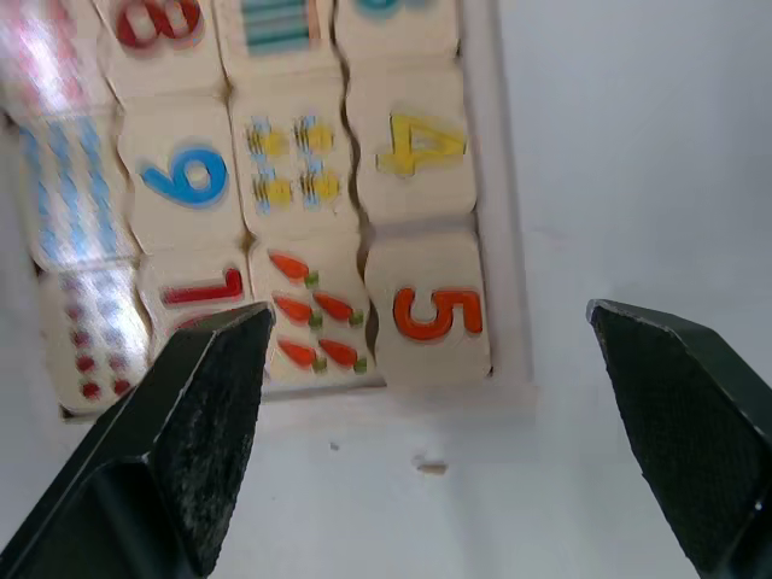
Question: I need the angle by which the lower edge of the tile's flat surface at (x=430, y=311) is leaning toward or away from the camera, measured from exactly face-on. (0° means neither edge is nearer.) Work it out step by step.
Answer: Normal (right, down, forward): (0.01, 0.17, -0.98)
Result: Away by 13°.

